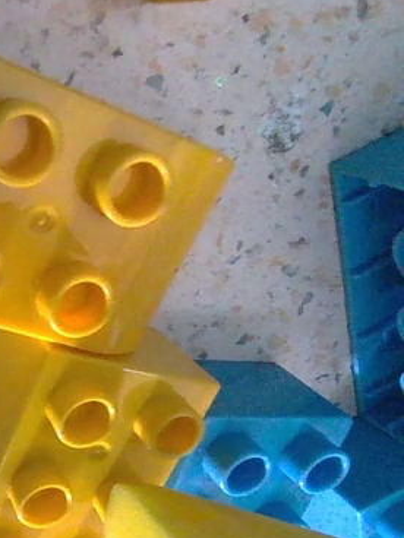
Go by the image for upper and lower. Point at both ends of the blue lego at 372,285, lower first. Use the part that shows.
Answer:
382,436 and 362,135
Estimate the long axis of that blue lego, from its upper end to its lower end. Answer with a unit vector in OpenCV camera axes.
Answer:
[0.19, 0.79, 0.58]
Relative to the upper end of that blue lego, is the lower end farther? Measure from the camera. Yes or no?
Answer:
Yes.
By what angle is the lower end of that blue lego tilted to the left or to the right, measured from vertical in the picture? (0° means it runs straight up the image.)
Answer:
4 degrees right.
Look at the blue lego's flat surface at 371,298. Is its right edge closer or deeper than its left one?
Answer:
Deeper.
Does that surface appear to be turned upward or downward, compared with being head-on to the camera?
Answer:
Down.
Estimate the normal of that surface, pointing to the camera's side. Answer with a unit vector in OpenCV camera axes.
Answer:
[0.29, 0.49, -0.82]
